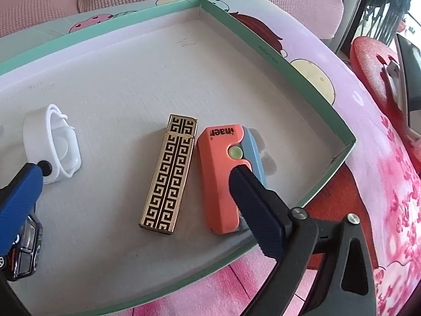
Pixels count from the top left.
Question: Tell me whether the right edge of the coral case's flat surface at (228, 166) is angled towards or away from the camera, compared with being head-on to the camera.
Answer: away

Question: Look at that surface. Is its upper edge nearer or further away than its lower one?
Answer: further away

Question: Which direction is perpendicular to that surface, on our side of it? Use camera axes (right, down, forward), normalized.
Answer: (0.25, -0.38, -0.89)

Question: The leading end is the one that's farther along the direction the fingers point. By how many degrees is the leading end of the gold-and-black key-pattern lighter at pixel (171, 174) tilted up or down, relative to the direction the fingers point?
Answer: 40° up

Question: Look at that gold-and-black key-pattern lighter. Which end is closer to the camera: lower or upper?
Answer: lower

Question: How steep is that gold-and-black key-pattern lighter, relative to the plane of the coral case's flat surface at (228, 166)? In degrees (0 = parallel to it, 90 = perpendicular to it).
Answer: 1°

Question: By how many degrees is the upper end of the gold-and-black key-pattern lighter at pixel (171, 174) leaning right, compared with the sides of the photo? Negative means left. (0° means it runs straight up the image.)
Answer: 15

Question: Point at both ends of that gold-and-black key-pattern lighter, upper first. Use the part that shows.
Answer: (185, 115) and (154, 231)

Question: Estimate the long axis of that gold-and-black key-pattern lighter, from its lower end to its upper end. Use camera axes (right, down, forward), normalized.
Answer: (0.13, -0.90, 0.41)

